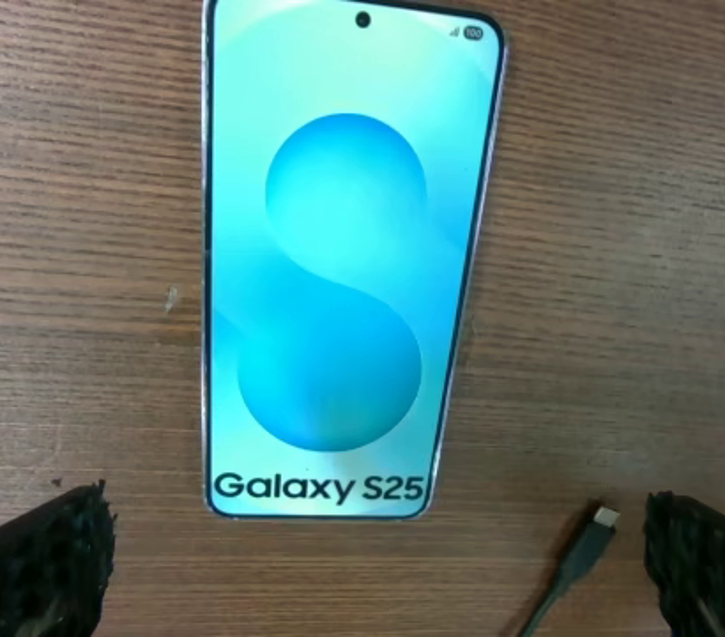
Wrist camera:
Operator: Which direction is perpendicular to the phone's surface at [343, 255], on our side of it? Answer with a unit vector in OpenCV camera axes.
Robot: x=0.09, y=0.36, z=-0.93
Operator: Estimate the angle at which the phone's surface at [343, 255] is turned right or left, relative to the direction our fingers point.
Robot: 8 degrees right.
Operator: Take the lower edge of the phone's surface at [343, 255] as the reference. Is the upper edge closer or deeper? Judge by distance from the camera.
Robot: Closer.
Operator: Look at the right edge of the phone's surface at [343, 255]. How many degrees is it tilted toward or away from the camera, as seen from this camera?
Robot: 3 degrees away.
